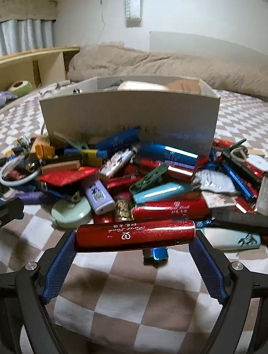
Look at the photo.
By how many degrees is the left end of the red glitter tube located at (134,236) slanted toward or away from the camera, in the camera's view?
Away by 7 degrees
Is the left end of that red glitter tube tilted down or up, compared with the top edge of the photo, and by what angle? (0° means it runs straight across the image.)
Down by 5 degrees
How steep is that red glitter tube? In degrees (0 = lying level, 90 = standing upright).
5 degrees
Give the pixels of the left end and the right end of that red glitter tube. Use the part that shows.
(74,239) and (195,228)
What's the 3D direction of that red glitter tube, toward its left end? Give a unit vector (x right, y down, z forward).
[-0.99, 0.12, 0.07]
